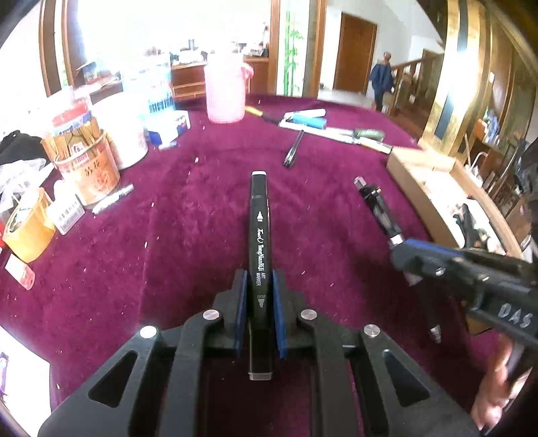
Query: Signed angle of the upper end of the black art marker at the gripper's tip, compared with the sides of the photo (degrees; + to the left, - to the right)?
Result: 1
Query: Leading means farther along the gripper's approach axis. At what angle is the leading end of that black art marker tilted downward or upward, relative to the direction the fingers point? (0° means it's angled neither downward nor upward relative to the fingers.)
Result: 42° upward
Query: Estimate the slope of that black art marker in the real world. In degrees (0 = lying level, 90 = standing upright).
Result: 8°
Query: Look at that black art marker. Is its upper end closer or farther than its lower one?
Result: Farther
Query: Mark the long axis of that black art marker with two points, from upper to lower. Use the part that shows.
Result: (258, 170) and (262, 380)
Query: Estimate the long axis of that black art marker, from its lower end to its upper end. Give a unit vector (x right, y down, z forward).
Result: x=-0.04, y=-0.84, z=0.55
